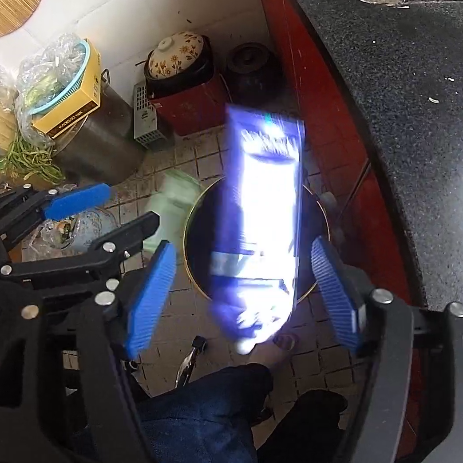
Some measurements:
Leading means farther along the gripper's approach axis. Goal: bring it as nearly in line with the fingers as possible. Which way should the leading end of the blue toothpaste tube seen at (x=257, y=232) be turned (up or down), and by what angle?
Turn it down by 63°
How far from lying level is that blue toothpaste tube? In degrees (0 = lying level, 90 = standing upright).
5°
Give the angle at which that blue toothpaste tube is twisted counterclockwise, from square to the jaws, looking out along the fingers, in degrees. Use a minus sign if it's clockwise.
-6
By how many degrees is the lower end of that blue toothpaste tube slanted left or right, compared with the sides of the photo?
Left by 5°
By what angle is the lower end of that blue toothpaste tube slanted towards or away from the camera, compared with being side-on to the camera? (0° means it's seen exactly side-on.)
Towards the camera by 2°
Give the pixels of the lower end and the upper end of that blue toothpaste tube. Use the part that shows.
(x=245, y=353) and (x=266, y=108)
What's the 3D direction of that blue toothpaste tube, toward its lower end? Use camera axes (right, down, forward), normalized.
[-0.09, 1.00, -0.02]
